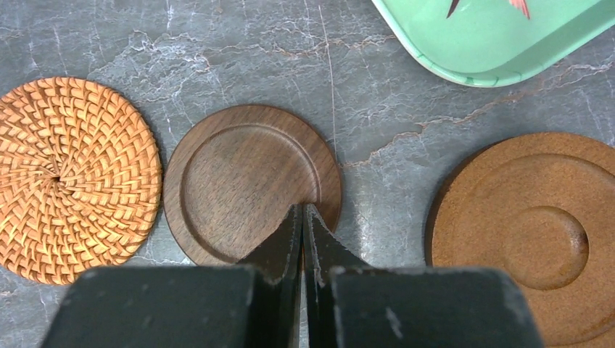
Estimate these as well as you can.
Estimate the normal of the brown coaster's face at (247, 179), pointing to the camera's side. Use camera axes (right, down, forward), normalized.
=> (-0.07, 0.02, -1.00)
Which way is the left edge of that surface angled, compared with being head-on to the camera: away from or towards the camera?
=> Away
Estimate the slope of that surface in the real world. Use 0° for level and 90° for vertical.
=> 6 degrees
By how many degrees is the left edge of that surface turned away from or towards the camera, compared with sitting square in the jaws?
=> 4 degrees away
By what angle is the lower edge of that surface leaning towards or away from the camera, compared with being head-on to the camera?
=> 2 degrees away
